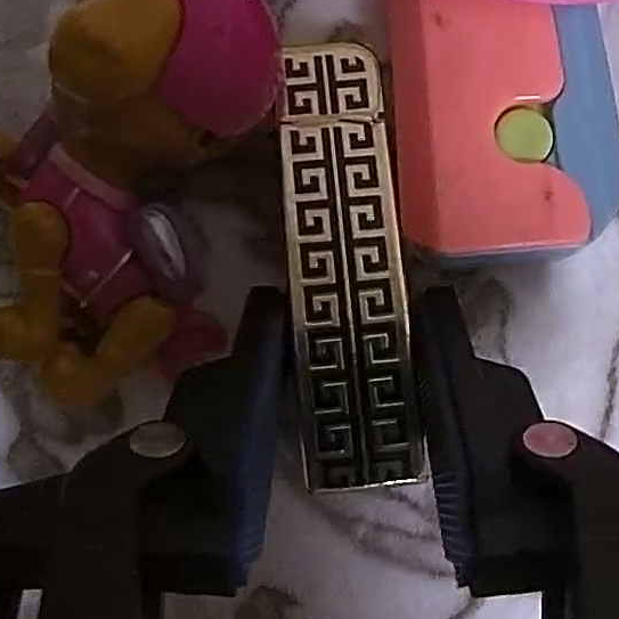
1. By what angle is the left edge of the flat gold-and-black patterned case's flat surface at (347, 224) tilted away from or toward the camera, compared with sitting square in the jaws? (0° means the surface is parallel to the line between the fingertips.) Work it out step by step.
Normal (right, down, forward): [-0.01, -0.11, -0.99]
Line between the fingertips: [1.00, 0.01, -0.04]
Result: toward the camera by 2°
